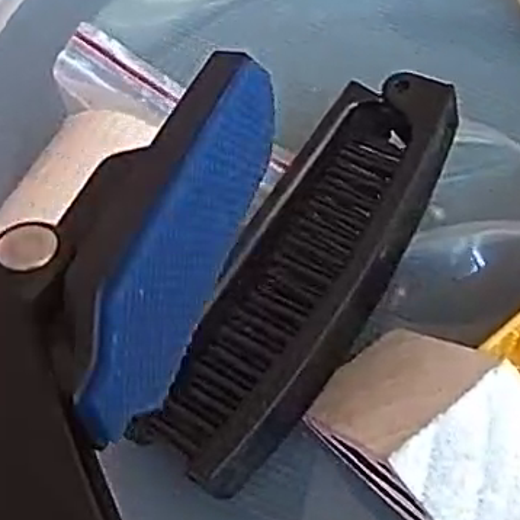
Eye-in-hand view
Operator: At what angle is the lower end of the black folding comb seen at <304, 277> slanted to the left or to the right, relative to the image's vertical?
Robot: To the left by 30°
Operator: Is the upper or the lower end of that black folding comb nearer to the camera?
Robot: The lower end
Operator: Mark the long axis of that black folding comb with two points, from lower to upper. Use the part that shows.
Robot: <186, 480> and <423, 69>
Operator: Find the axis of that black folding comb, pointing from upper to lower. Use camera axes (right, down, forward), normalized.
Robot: (-0.50, 0.82, -0.28)
